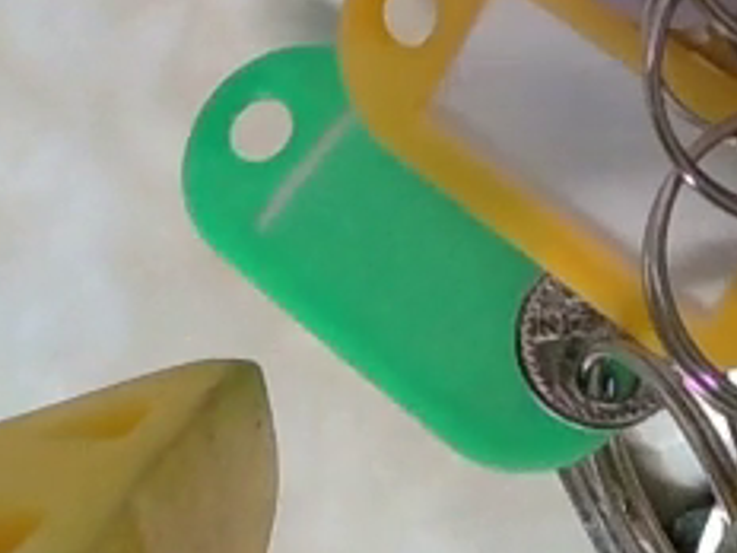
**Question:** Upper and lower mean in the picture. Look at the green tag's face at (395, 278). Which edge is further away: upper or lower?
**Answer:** lower

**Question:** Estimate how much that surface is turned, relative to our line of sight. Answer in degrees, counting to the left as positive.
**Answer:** 23

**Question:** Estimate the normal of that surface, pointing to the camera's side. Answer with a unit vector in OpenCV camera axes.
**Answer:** (-0.39, 0.19, -0.90)

